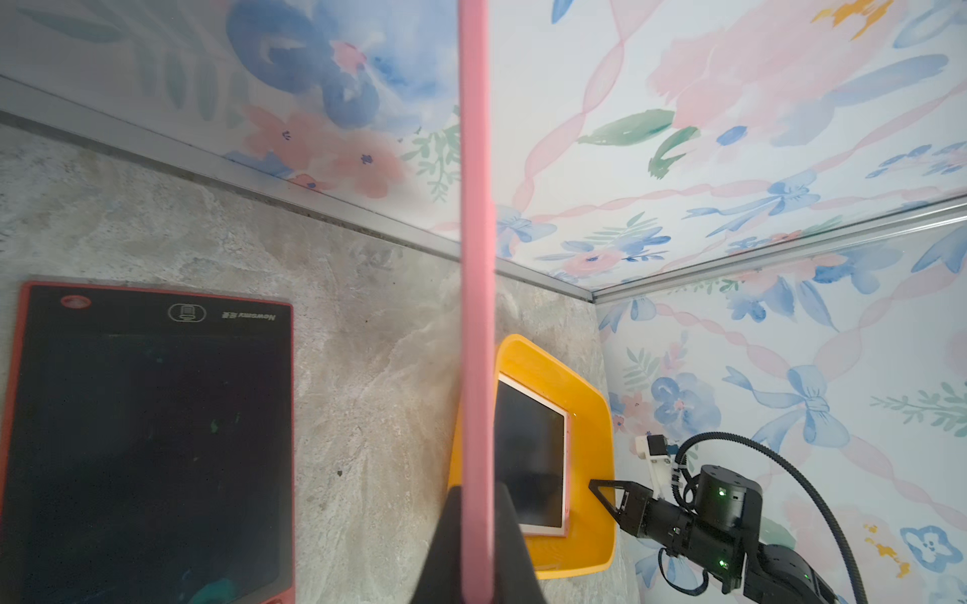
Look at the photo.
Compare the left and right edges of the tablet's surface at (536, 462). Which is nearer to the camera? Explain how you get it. Normal (right, down, forward): (0.77, -0.20, -0.61)
Result: left
